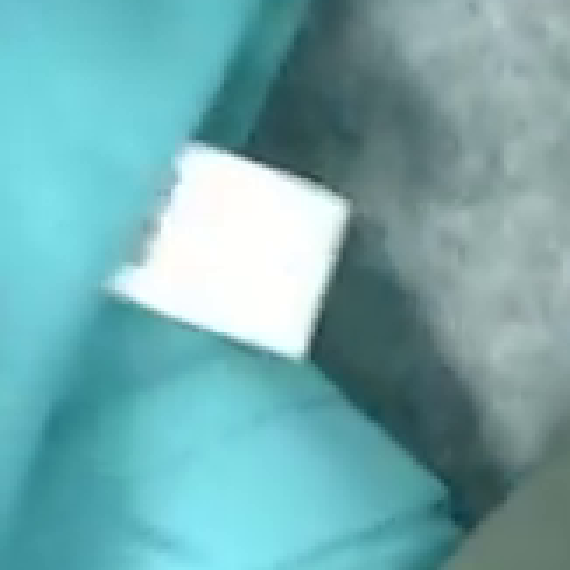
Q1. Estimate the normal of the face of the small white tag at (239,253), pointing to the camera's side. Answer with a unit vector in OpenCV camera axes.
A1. (0.13, -0.11, -0.99)

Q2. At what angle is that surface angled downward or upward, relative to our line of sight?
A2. Up by 7 deg.

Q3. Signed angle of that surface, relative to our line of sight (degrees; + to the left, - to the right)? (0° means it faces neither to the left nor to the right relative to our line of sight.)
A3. -6

